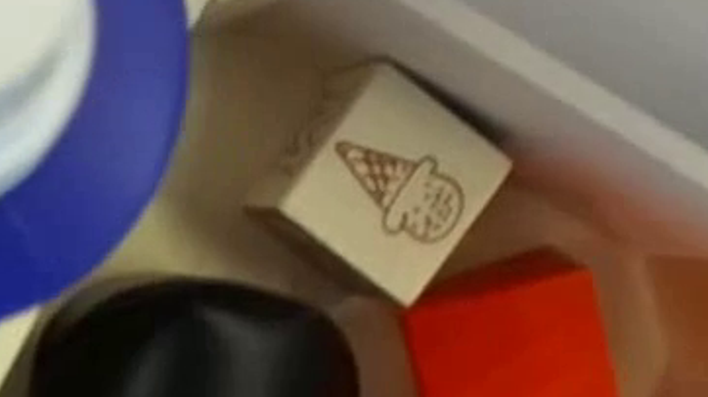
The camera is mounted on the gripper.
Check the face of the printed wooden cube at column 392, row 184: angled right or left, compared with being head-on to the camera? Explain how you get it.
Normal (right, down, forward): (0.31, 0.02, -0.95)
Result: right

